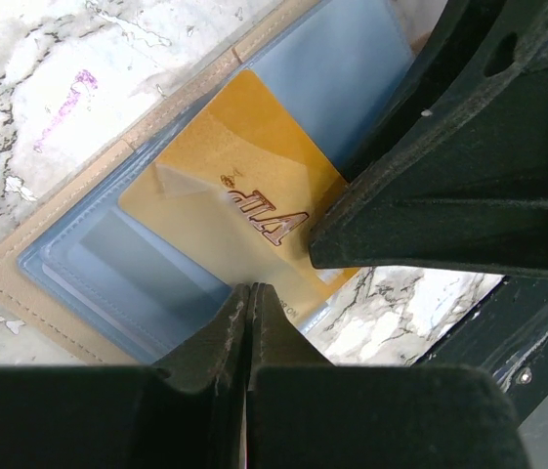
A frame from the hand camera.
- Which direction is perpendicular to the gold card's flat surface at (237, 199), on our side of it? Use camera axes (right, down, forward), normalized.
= [0.27, 0.41, -0.87]
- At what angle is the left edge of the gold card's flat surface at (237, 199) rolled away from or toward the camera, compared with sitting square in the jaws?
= Toward by 15 degrees
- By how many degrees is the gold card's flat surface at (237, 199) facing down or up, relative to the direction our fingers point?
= Up by 24 degrees
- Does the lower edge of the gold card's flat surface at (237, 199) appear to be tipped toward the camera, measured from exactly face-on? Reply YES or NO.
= NO
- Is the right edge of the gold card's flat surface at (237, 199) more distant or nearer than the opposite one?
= More distant
